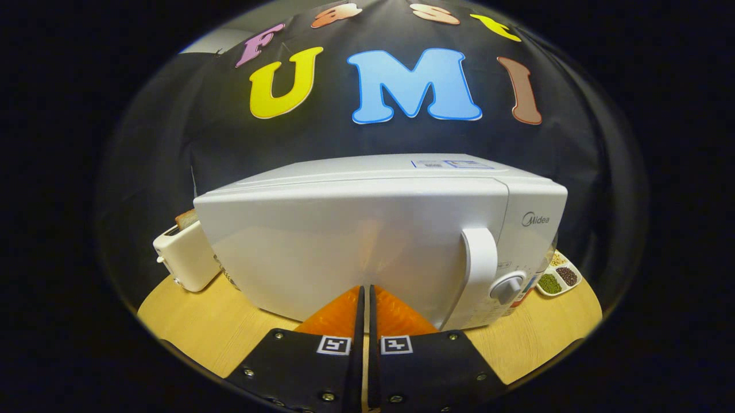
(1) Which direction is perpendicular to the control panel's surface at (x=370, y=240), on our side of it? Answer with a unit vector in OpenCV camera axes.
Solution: x=-0.17, y=0.37, z=-0.91
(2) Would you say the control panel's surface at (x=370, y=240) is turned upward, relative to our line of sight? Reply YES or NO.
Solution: NO
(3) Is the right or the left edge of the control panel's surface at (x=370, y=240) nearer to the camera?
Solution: right
